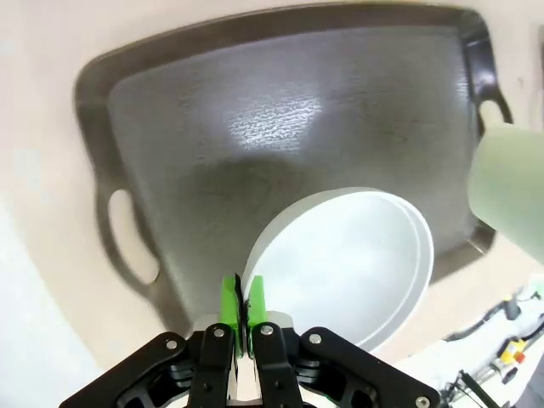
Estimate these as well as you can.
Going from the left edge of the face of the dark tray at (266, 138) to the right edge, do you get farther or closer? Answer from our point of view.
farther

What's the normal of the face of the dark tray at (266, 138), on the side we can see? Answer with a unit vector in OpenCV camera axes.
(0.20, 0.31, -0.93)

